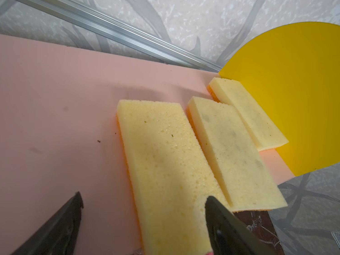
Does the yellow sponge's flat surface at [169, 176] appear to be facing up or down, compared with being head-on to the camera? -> Up.
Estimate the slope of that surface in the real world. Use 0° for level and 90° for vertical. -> 3°.
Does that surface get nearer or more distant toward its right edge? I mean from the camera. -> More distant.
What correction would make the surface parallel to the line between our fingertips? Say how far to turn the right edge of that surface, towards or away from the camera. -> Turn it 18° towards the camera.
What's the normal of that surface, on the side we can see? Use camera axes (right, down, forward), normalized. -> (0.45, -0.55, -0.71)
